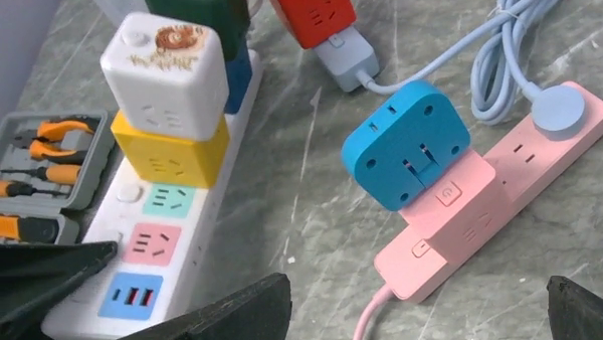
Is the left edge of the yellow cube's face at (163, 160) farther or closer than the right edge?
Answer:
Farther.
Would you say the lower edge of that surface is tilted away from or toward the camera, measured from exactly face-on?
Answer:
Away.
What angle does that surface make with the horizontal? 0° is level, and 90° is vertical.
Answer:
77 deg.
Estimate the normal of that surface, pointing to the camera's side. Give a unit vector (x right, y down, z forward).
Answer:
[-0.18, 0.79, -0.59]
